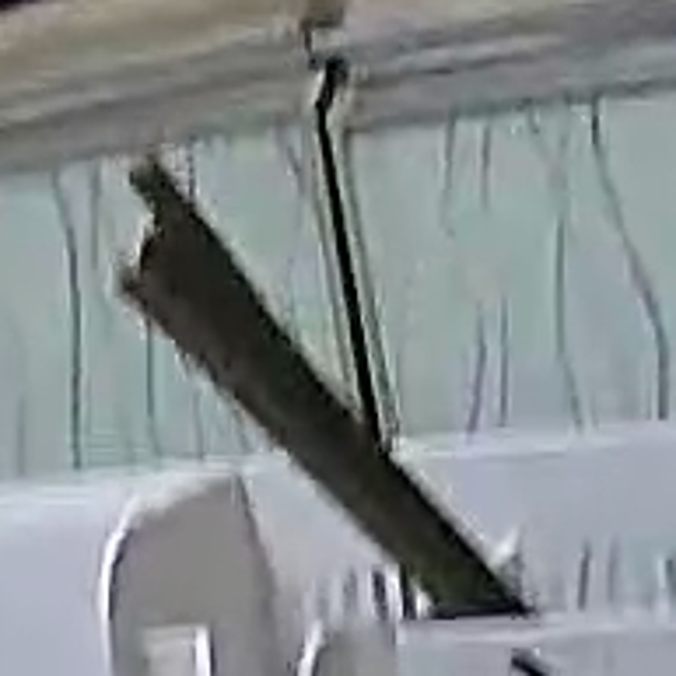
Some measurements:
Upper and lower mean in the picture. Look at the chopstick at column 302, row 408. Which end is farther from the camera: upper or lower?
Lower
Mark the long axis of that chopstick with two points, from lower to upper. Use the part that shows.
column 495, row 631 and column 103, row 191
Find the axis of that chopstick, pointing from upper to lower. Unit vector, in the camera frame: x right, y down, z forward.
(0.61, 0.74, 0.29)
